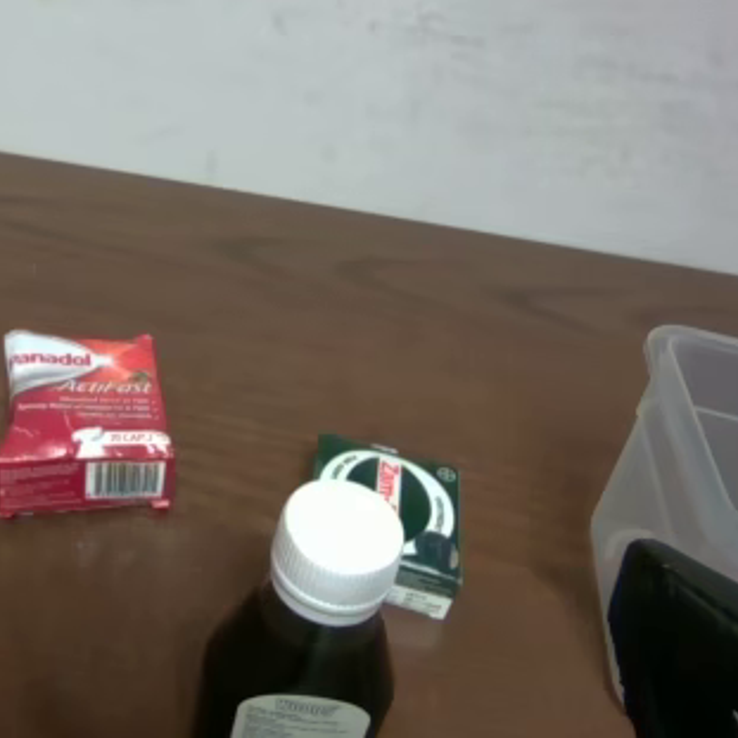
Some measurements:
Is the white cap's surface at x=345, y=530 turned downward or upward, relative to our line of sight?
upward
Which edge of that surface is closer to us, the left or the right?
the left edge
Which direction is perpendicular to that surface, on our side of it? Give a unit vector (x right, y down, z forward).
(0.25, -0.76, -0.59)
